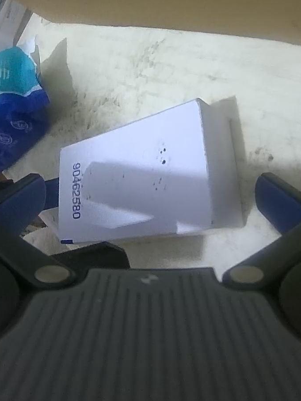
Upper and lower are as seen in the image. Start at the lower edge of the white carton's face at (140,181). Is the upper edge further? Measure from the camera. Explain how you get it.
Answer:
Normal (right, down, forward): x=-0.56, y=-0.10, z=-0.82
Result: Yep.
